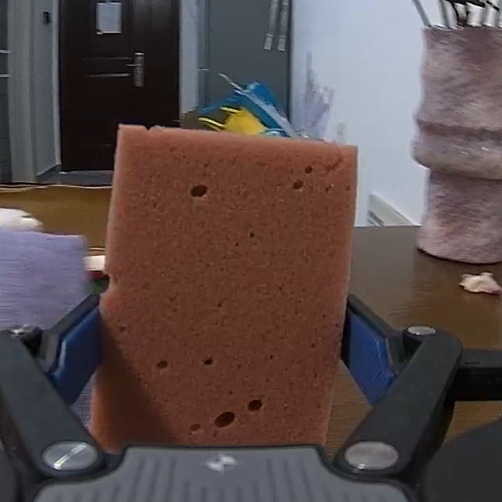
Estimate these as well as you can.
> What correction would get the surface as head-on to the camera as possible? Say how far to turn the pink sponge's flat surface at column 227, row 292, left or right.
turn it right by 2°
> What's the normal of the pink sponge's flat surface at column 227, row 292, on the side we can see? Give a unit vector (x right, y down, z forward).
[0.01, 0.00, -1.00]
